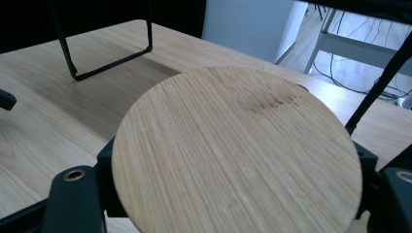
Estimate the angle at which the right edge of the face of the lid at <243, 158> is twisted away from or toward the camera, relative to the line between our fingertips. toward the camera by 1°
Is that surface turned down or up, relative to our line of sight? up
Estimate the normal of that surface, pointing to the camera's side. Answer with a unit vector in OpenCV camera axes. (-0.01, -0.65, -0.76)
